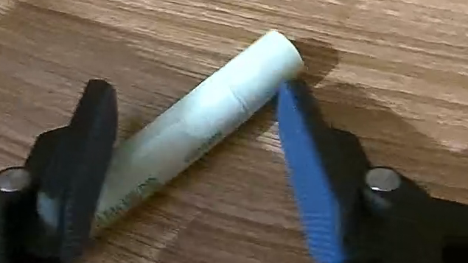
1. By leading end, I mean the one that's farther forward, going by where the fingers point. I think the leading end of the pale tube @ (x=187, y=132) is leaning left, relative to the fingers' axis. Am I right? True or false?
false
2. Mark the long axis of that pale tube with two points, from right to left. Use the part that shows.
(x=288, y=41) and (x=81, y=217)
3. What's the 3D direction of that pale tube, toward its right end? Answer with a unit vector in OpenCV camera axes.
(0.73, -0.67, 0.13)
